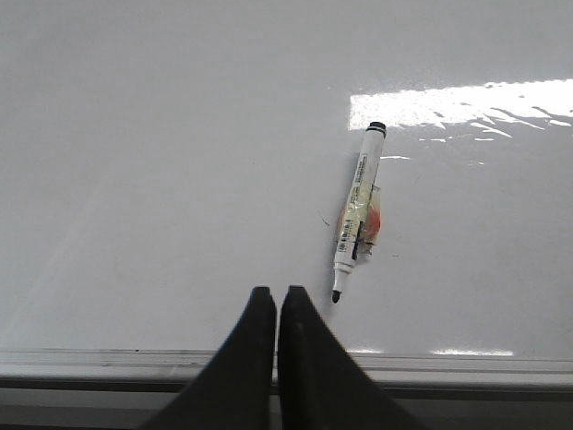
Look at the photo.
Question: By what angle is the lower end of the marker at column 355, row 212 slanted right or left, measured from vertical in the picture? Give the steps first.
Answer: Ends: lower column 333, row 302; upper column 378, row 122
Result: Left by 14°

